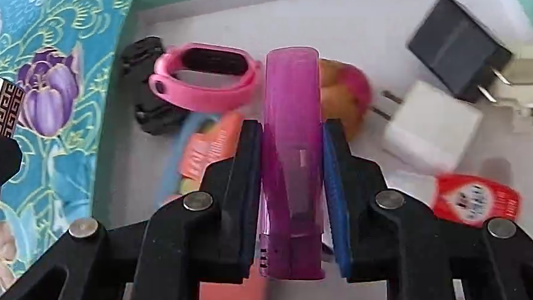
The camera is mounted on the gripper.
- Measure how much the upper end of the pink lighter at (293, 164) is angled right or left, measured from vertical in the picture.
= 1° left.
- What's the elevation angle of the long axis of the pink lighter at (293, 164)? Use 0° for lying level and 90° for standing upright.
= 7°.
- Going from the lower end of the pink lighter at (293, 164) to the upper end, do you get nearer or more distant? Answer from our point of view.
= More distant.
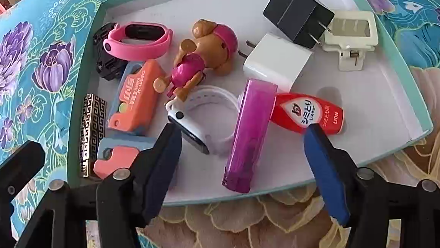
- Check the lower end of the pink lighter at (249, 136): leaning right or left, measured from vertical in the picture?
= Left.
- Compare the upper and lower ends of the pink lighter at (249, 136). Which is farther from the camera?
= The lower end.
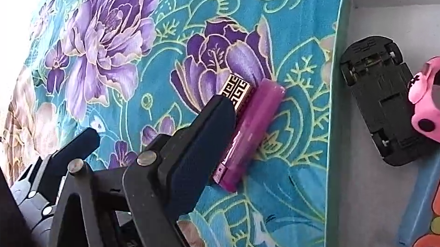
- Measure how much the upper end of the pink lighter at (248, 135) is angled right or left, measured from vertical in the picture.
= 26° right.
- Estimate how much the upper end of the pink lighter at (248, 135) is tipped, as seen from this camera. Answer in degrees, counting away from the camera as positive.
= -2
